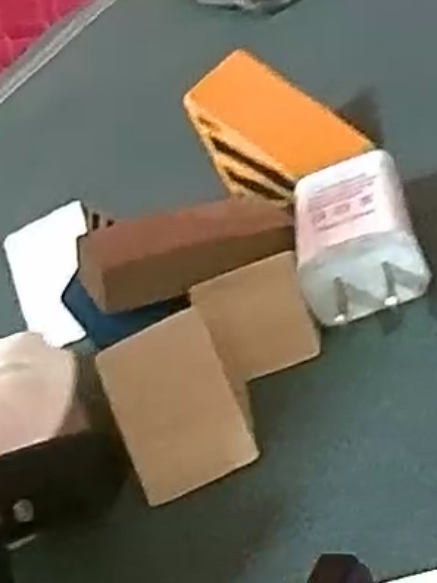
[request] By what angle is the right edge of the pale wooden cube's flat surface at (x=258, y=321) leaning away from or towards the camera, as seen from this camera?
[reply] 20° towards
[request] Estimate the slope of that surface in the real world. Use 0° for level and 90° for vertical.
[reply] 47°
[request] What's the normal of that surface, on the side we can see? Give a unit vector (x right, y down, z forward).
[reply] (-0.38, -0.03, -0.93)
